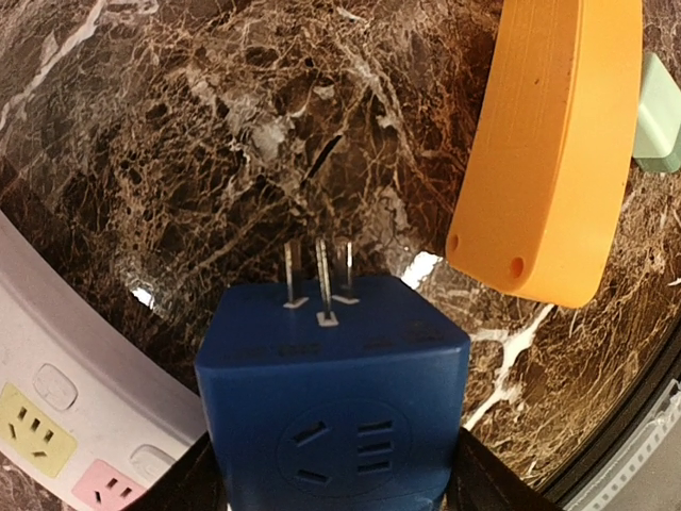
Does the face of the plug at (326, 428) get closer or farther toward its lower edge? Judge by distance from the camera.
Farther
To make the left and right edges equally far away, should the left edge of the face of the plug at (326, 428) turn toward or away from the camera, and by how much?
Turn it 7 deg away from the camera
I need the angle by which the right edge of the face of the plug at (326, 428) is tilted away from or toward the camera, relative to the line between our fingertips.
7 deg away from the camera
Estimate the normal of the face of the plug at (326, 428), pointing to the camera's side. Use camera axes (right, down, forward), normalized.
[0.13, 0.17, -0.98]
